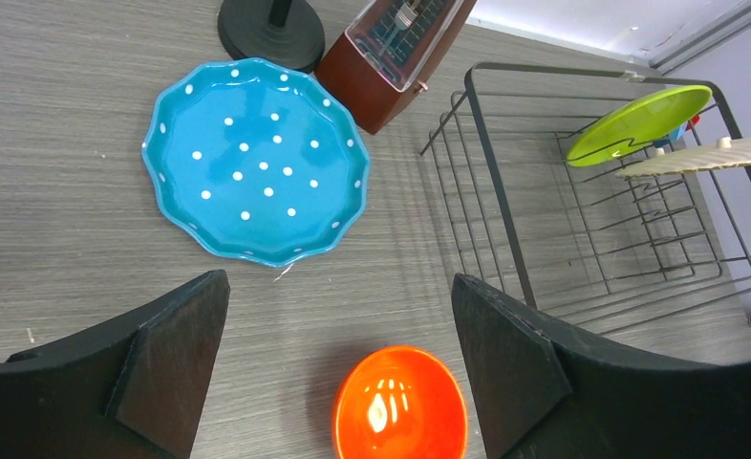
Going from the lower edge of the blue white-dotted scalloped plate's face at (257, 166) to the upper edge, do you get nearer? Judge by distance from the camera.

No.

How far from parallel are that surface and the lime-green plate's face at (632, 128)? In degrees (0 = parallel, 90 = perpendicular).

77°.

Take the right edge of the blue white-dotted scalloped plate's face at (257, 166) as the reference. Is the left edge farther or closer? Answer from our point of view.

Closer.

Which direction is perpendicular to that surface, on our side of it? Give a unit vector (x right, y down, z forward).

x=0.42, y=-0.27, z=-0.87

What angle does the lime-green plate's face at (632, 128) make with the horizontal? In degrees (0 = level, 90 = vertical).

78°.

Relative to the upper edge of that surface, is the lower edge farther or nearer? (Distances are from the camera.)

Farther.

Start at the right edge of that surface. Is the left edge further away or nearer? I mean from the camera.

Nearer.

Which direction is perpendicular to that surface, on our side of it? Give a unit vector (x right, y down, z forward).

x=0.21, y=0.88, z=-0.43

